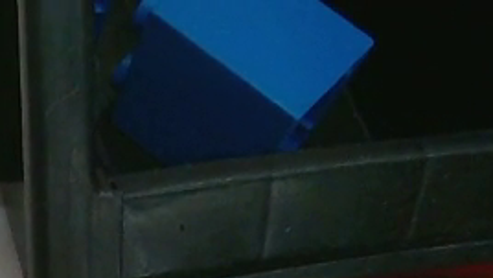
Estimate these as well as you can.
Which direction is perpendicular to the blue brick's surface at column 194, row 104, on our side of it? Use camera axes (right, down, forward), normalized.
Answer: x=-0.46, y=0.50, z=-0.73
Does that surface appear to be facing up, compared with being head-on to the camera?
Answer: no
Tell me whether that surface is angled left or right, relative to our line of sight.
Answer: left
